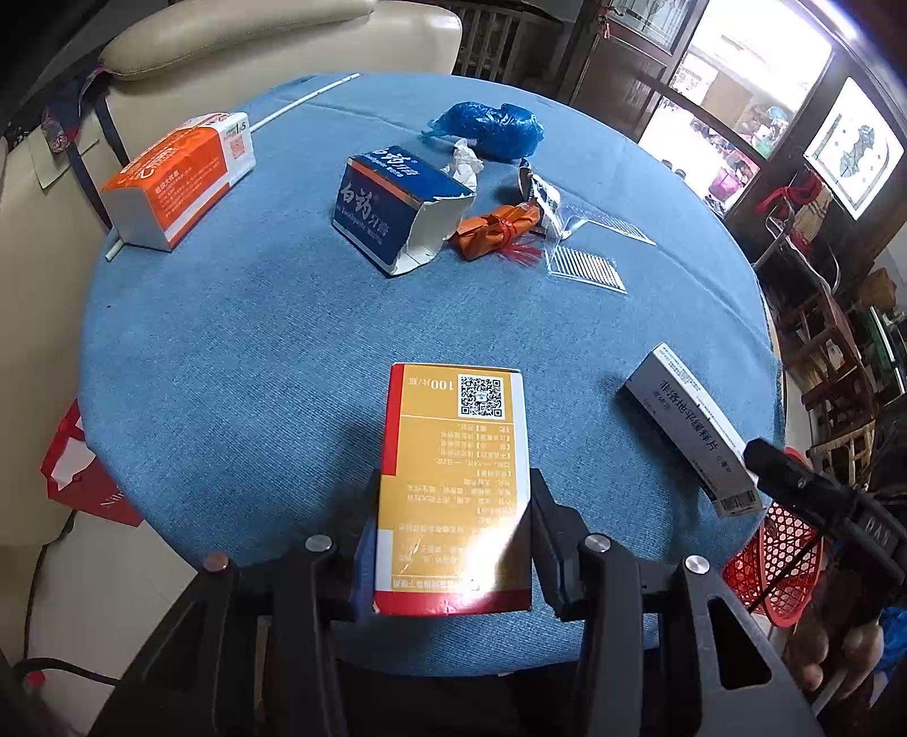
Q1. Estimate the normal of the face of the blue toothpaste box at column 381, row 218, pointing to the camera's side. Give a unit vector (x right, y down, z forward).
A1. [-0.64, 0.33, -0.69]

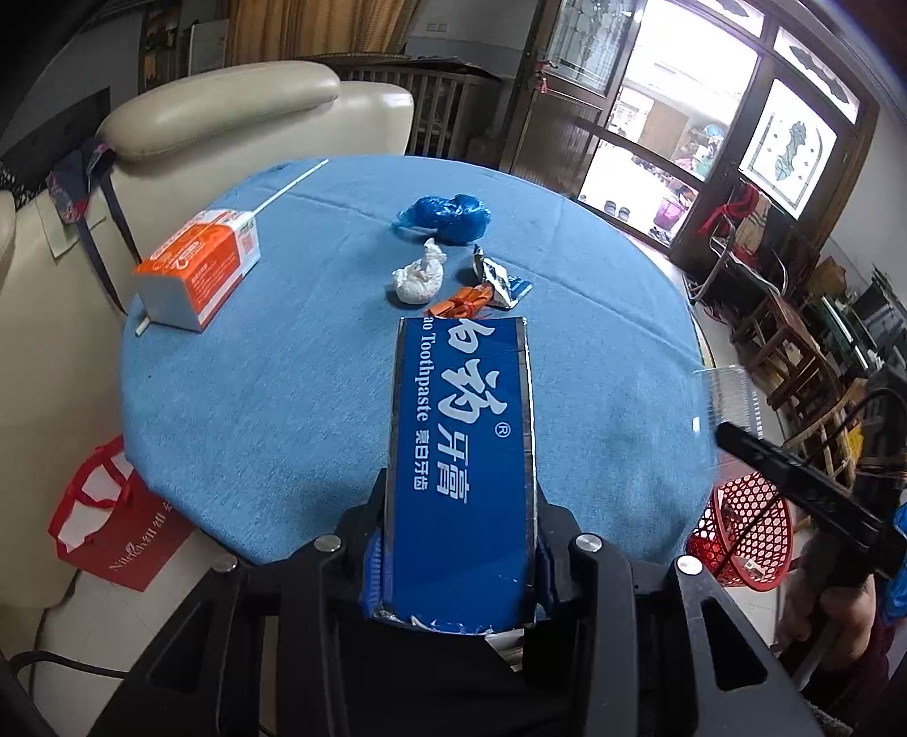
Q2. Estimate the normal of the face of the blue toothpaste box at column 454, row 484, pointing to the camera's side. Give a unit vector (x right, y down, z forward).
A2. [-0.04, -0.41, -0.91]

